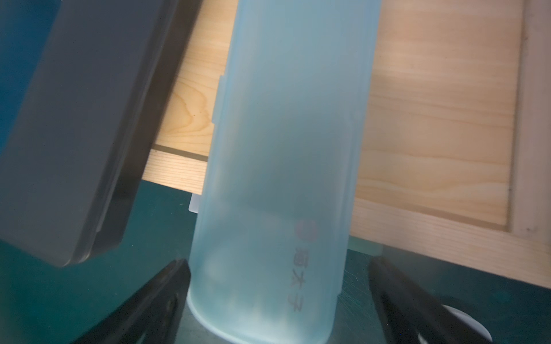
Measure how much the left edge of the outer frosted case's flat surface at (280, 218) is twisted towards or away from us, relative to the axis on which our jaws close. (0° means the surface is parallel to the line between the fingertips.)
5° away from us.
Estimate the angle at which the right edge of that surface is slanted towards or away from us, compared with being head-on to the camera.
4° towards us.
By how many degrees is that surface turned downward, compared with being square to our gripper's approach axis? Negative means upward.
-36
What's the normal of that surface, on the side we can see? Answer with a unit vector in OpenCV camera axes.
x=-0.09, y=-0.13, z=-0.99
